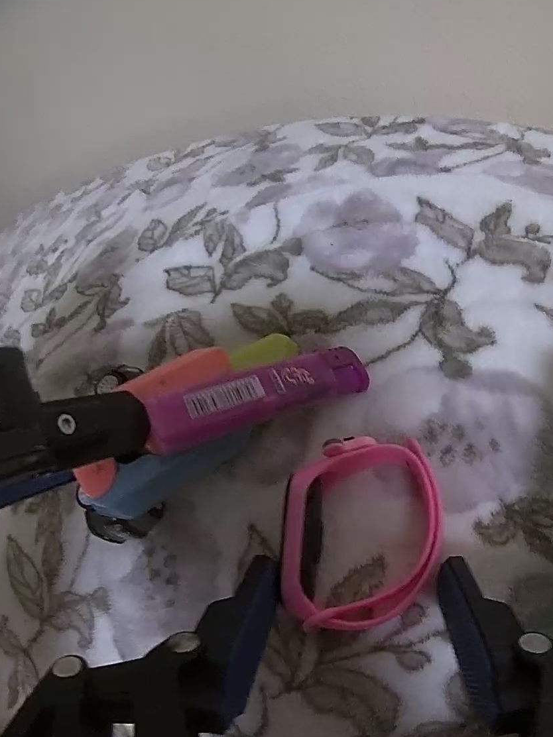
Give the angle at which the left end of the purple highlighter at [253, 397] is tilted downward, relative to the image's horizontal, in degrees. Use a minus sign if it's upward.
19
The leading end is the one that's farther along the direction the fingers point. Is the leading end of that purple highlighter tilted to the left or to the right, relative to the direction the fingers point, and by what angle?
Right by 48°.
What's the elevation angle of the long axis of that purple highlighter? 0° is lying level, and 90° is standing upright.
32°.
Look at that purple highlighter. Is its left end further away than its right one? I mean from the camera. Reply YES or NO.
NO
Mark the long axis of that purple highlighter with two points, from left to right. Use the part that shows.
[145, 437] and [364, 361]
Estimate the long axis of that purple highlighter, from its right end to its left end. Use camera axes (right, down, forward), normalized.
x=-0.83, y=0.24, z=-0.50
